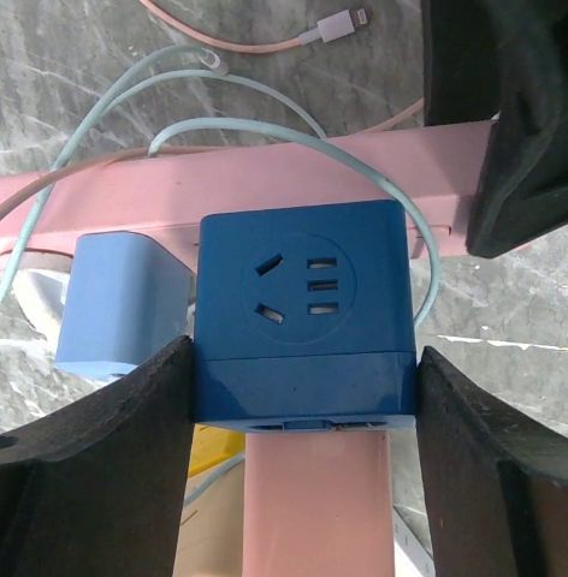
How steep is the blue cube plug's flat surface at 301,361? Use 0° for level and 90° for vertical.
45 degrees

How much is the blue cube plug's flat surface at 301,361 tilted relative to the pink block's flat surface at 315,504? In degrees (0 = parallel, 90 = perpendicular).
15 degrees

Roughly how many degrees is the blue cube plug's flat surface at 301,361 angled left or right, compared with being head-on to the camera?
10 degrees left

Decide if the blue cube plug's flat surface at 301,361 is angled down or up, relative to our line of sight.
up

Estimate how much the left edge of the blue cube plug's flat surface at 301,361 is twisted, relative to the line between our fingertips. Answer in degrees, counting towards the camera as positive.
-7

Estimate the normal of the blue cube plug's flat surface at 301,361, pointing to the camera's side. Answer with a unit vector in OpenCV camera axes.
x=-0.20, y=-0.34, z=-0.92

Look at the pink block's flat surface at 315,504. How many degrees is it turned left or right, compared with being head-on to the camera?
5 degrees left

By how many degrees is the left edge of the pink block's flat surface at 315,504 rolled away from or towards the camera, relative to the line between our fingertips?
3 degrees away

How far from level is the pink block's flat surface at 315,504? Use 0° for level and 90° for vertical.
30 degrees

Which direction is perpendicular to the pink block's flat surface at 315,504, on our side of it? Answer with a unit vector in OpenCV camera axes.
x=-0.14, y=-0.09, z=-0.99

